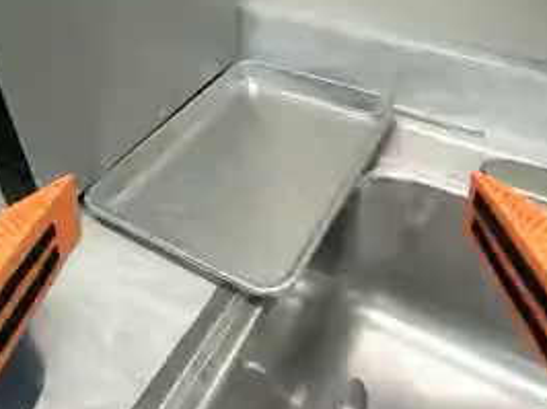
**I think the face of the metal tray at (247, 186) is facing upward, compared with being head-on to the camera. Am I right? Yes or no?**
Yes.

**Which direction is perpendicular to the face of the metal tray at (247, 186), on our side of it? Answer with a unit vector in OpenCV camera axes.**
[-0.01, -0.69, -0.72]

